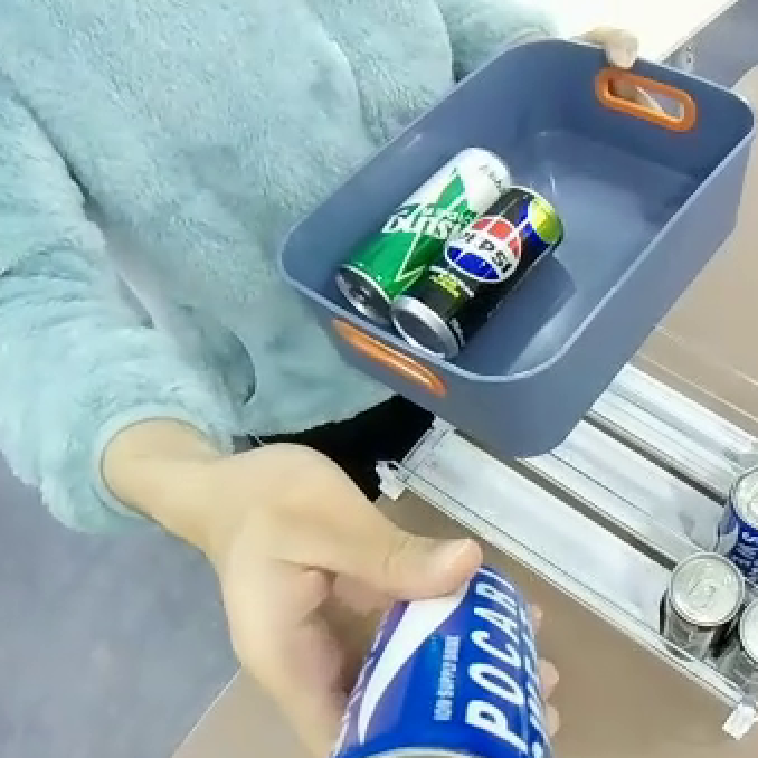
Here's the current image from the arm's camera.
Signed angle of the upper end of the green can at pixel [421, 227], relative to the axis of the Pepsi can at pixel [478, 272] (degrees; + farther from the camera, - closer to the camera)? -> 3
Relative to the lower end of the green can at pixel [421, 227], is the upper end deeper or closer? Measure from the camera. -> Deeper
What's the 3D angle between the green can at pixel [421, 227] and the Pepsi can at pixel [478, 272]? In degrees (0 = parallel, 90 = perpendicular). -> 3 deg
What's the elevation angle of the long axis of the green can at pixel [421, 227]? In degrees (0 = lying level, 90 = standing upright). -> 0 deg
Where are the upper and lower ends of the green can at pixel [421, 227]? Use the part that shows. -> [495, 153] and [349, 302]
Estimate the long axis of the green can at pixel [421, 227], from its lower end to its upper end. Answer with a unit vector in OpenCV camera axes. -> (0.63, -0.72, 0.29)
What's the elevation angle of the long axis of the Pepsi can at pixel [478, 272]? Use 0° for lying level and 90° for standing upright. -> 1 deg
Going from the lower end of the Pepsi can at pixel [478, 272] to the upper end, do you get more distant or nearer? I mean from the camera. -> More distant
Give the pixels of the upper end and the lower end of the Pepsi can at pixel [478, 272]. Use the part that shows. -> [548, 202] and [410, 345]
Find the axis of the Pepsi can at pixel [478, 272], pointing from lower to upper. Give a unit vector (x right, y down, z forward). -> (0.65, -0.72, 0.24)
